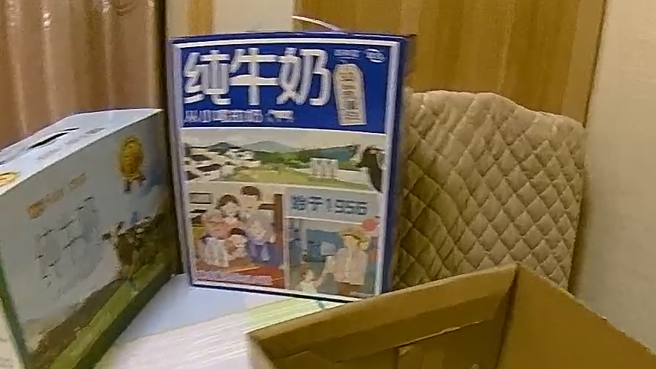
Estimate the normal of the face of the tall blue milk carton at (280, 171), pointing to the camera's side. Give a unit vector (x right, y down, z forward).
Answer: x=-0.24, y=0.30, z=-0.92
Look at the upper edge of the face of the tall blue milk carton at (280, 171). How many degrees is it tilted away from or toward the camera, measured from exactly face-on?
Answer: 17° toward
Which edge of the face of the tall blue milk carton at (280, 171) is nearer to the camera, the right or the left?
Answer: right
